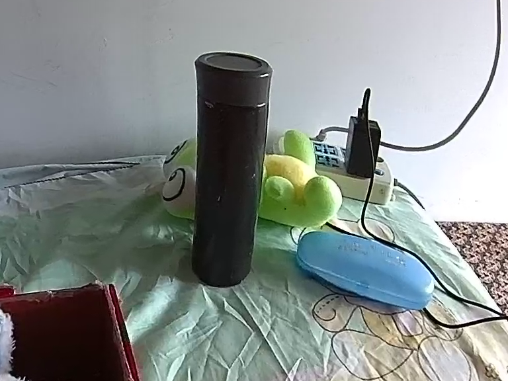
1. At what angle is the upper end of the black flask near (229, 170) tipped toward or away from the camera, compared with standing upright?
1 degree away from the camera
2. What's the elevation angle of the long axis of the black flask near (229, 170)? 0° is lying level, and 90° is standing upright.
89 degrees
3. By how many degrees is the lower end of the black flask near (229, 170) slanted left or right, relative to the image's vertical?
6 degrees left
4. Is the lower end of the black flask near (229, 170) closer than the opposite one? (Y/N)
N
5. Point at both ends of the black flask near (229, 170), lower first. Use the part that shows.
(212, 286) and (238, 53)
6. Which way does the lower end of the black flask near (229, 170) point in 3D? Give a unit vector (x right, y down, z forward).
x=-0.16, y=0.87, z=0.47
